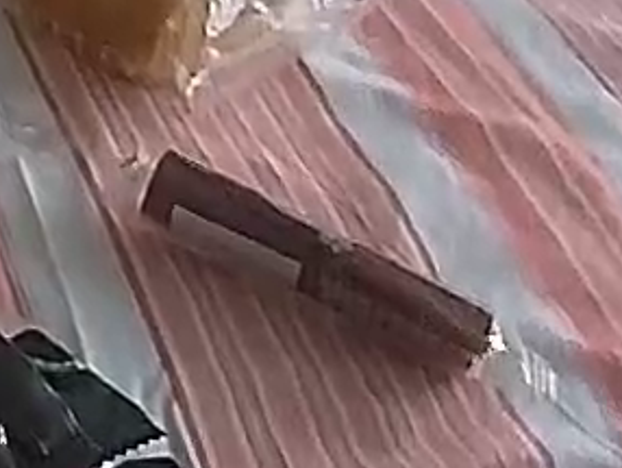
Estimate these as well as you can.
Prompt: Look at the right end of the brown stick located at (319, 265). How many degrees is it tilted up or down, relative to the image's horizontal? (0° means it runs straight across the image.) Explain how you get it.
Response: Ends: right (491, 352); left (144, 181)
Result: 26 degrees down.

